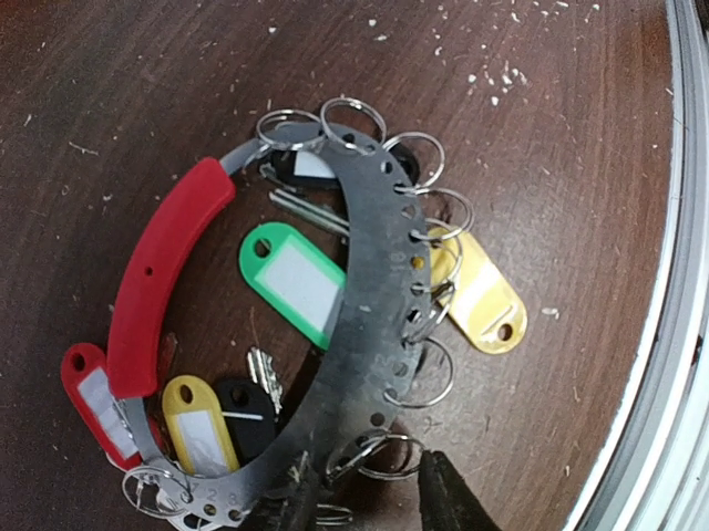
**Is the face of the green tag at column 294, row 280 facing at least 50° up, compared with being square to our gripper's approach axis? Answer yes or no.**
No.

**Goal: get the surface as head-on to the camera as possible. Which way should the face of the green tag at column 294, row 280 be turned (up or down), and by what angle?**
Turn it down by 5°.

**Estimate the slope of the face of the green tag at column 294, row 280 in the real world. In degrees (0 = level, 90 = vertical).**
4°.

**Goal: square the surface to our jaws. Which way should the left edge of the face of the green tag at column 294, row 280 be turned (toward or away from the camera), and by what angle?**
Turn it away from the camera by 5°.

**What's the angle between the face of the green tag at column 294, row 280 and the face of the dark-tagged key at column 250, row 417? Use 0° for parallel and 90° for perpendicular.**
4°.

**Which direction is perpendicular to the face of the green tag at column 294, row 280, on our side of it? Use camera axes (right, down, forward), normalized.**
[0.03, -0.13, -0.99]

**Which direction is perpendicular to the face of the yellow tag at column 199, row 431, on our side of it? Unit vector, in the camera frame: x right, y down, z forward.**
[0.10, -0.15, -0.98]

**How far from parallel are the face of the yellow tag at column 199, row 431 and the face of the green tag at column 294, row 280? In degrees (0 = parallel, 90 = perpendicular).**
4°.

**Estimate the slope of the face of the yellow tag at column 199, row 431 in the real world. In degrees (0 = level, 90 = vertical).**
1°.

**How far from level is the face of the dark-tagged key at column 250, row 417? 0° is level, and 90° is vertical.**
5°.

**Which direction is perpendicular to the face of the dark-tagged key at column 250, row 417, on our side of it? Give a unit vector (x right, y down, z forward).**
[0.01, -0.19, -0.98]

